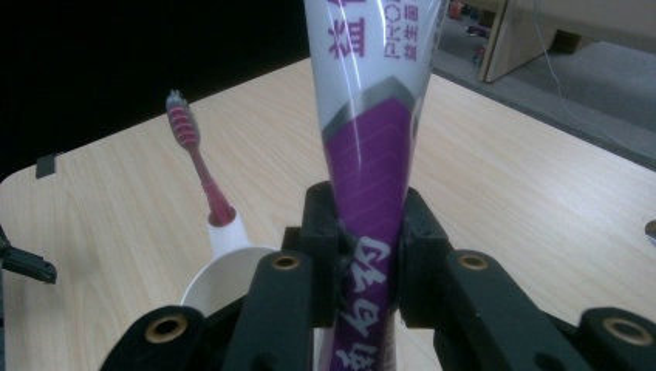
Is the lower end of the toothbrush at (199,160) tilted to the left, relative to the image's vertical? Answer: Nope
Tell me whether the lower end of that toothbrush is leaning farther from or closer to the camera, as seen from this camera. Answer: Farther from the camera
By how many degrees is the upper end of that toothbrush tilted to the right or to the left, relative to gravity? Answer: 0°
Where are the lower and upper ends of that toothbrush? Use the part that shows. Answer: (227,224) and (168,91)
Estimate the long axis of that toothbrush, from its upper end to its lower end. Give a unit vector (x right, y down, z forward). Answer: x=0.04, y=0.68, z=0.74
